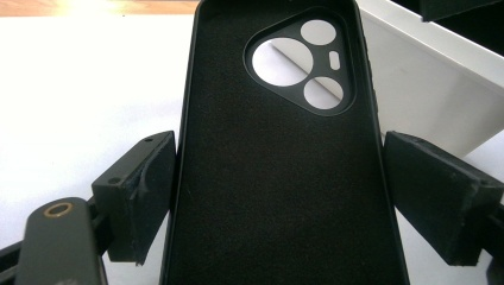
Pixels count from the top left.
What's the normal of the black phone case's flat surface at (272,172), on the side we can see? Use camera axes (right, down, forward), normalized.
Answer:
x=-0.01, y=-0.40, z=-0.92
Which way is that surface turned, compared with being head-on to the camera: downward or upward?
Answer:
Up
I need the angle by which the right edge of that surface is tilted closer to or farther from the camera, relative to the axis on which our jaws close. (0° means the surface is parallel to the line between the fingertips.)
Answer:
1° closer
